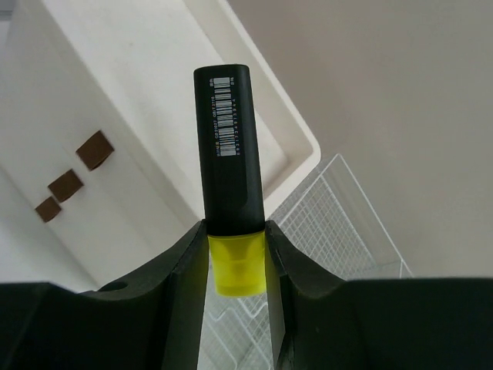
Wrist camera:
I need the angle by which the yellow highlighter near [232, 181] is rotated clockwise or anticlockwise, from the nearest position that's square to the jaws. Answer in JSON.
{"direction": "anticlockwise", "degrees": 6}

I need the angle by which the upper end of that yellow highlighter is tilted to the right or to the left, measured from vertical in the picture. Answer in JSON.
{"direction": "left", "degrees": 5}

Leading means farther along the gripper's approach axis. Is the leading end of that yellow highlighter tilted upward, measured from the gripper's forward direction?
yes

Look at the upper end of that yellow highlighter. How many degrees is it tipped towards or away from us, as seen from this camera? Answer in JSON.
{"direction": "towards", "degrees": 5}

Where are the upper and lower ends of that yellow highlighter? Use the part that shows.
[221, 65] and [242, 296]

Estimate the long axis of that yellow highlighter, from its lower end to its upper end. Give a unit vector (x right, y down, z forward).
x=-0.08, y=-0.99, z=-0.10

